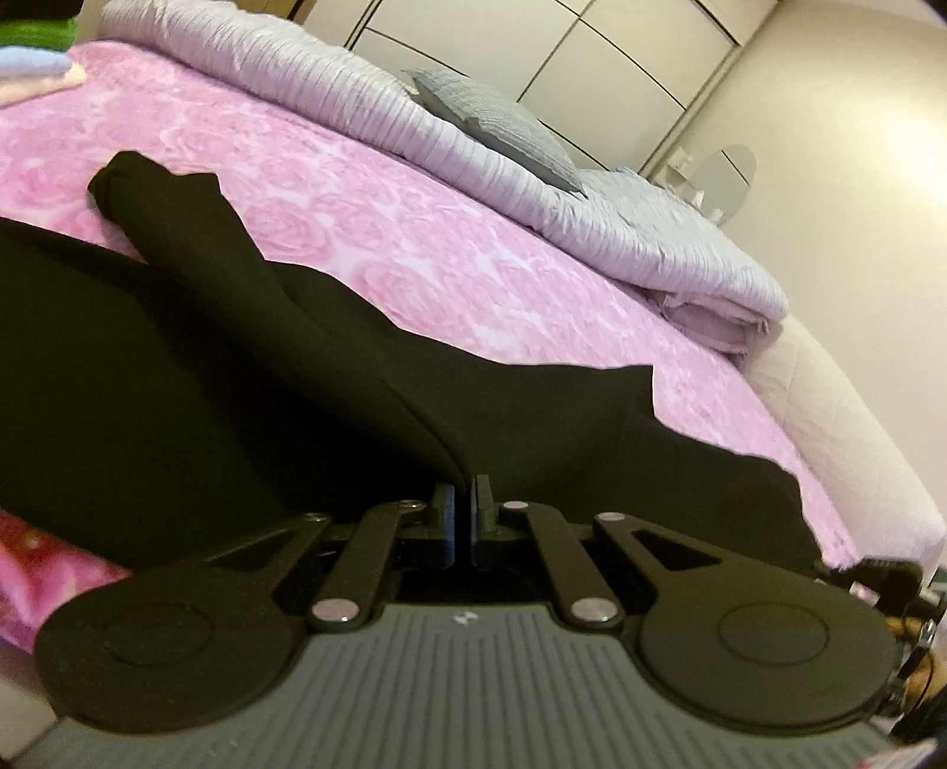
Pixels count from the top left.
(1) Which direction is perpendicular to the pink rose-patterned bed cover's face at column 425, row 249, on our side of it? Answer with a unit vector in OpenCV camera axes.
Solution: [0.53, -0.67, -0.52]
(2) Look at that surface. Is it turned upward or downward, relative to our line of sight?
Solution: upward
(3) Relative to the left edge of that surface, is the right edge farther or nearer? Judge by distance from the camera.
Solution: farther
